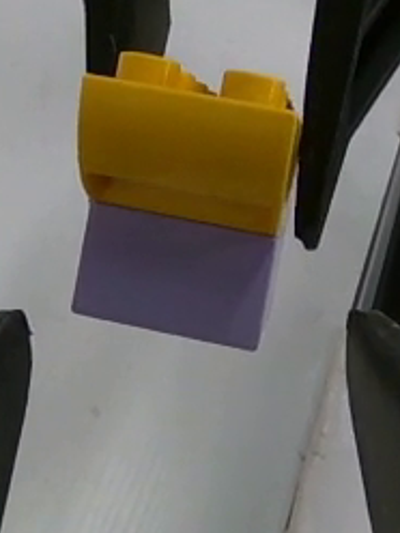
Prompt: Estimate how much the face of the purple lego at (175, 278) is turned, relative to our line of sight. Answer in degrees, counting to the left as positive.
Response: 7

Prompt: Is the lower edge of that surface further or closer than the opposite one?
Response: further

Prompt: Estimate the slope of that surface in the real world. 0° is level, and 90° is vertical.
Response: 62°

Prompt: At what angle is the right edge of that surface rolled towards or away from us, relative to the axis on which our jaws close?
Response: 4° towards

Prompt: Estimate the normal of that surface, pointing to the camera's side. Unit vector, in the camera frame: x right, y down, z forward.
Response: [-0.08, 0.38, -0.92]

